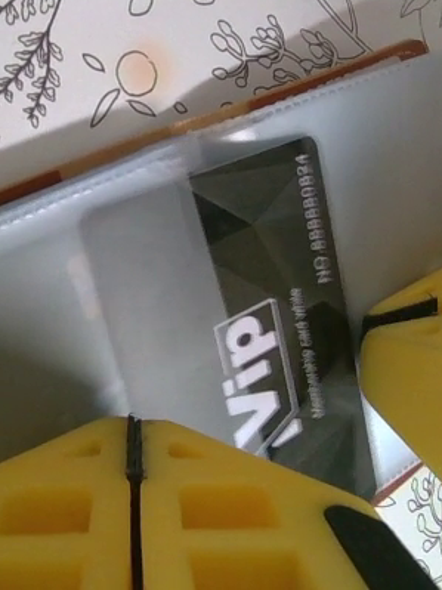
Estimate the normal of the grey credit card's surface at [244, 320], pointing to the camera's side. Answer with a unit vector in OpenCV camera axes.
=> [0.60, 0.10, -0.80]
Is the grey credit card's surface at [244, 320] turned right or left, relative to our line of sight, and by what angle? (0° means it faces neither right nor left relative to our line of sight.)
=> 39° right
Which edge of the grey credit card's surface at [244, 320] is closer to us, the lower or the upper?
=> the upper edge
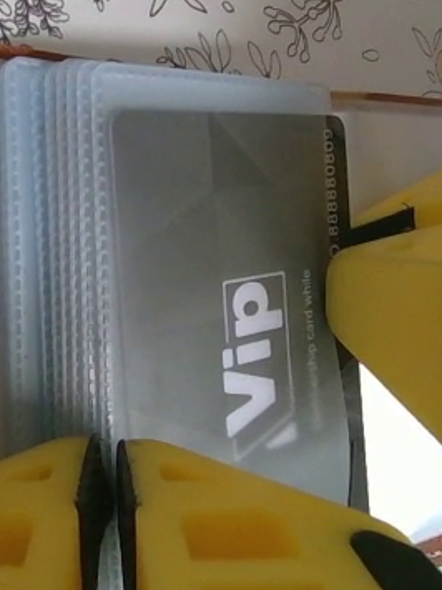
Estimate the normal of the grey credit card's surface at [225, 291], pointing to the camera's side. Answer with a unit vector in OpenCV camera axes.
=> [0.68, 0.03, -0.73]
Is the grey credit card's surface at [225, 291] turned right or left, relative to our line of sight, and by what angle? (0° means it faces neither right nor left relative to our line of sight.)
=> 44° right
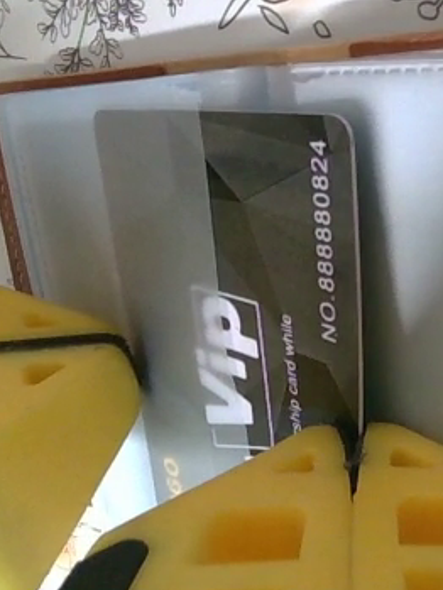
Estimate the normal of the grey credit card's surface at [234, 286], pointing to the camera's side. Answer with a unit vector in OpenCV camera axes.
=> [-0.74, 0.32, -0.59]
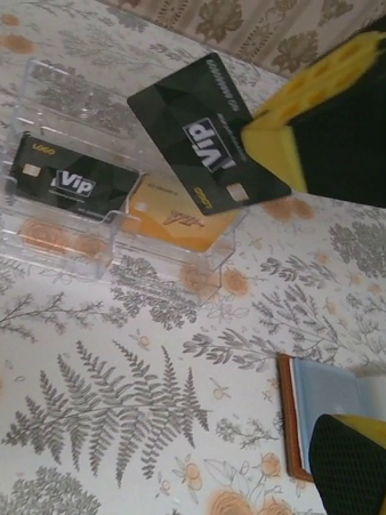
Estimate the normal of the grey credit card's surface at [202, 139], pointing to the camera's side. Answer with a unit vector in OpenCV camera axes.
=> [-0.33, 0.70, -0.63]
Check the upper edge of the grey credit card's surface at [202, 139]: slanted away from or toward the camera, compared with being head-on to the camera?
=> toward the camera
